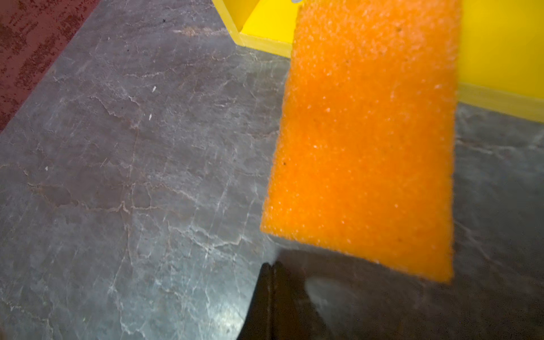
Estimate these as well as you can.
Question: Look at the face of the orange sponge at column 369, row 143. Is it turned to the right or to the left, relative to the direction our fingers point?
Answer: Left.

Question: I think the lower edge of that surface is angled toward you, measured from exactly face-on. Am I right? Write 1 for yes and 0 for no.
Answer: 1

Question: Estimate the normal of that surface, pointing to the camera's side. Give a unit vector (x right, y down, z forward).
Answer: x=-0.33, y=-0.17, z=-0.93

